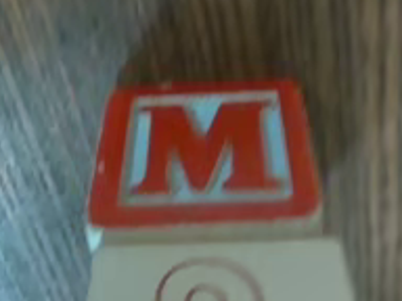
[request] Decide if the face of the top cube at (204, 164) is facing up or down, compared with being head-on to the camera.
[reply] Up
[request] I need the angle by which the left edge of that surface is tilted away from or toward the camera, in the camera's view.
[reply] 0°
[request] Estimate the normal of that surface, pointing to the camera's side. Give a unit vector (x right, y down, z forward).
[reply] x=0.00, y=-0.70, z=-0.71
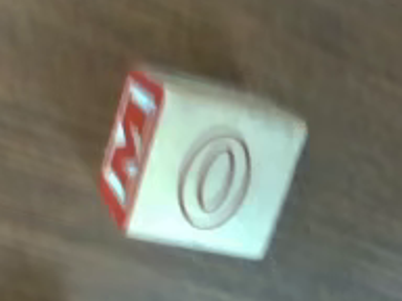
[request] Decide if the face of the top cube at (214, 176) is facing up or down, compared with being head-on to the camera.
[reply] Down
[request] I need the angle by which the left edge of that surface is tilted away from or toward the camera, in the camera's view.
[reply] 18° toward
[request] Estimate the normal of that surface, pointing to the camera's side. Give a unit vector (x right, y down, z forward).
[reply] x=0.28, y=0.23, z=-0.93
